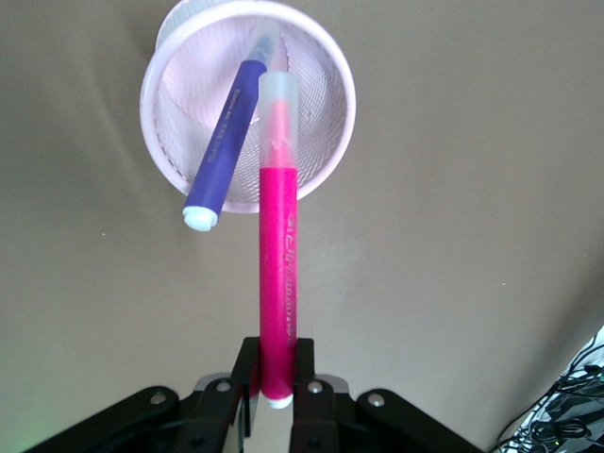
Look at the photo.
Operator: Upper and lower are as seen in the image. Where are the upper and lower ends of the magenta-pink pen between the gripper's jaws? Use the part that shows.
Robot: (x=279, y=72) and (x=278, y=408)
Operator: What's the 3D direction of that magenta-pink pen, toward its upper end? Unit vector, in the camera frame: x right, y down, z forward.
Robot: [0.01, -1.00, -0.06]
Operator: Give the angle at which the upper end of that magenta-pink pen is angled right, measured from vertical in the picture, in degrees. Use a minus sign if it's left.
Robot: 0
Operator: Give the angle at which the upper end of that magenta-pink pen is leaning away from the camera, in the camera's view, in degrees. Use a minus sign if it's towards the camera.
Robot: -7
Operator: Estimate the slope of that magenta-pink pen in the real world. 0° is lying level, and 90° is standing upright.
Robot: 32°
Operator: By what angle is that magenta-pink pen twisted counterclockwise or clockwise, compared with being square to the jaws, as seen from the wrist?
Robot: clockwise by 1°
